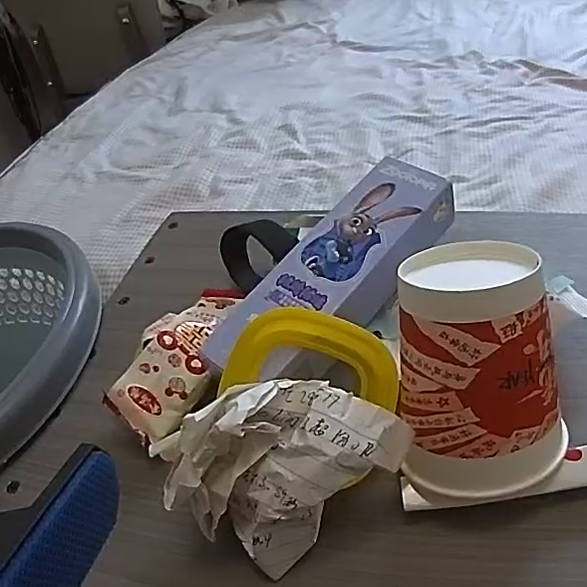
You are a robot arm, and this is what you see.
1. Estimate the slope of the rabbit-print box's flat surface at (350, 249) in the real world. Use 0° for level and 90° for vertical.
15°
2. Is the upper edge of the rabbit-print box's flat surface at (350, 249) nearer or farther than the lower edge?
Farther
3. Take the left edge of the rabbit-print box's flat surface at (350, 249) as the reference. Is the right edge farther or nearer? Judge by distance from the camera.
Nearer
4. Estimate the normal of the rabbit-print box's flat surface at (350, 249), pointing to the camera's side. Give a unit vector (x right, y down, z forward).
x=-0.25, y=-0.58, z=-0.78
